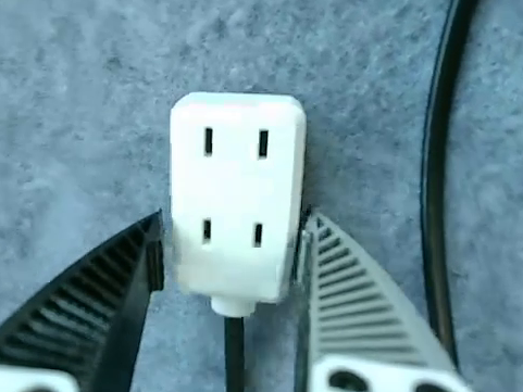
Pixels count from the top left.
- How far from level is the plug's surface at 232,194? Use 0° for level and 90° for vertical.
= 5°
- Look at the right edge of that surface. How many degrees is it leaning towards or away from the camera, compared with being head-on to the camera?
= 7° towards
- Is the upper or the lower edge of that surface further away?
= lower
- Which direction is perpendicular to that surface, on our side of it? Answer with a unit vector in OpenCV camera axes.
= [-0.06, 0.32, -0.94]
